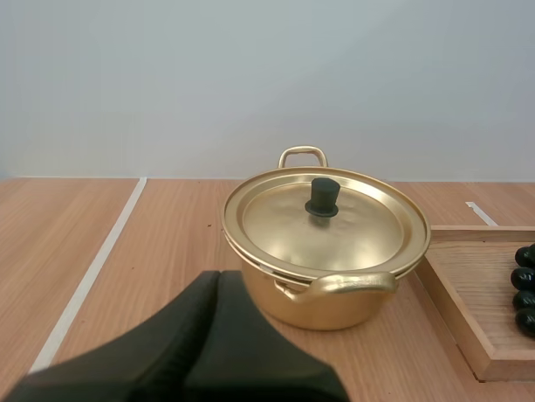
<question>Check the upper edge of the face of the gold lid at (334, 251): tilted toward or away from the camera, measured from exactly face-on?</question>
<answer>away</answer>
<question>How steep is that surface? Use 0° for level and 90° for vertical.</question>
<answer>2 deg</answer>
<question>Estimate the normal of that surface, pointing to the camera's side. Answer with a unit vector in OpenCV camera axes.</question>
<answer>[0.01, -0.85, -0.53]</answer>
